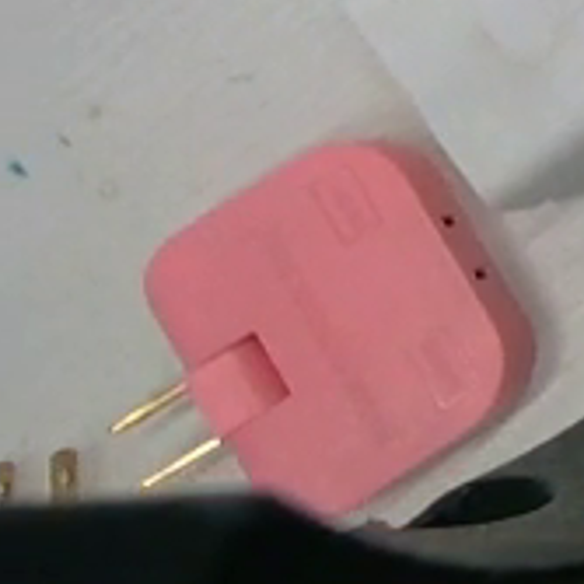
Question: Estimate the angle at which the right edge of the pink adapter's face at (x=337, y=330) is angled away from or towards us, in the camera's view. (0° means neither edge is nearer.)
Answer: 26° towards us

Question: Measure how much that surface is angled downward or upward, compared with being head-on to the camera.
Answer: 6° downward

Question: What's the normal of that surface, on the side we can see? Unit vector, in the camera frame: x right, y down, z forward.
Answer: [-0.47, 0.07, -0.88]

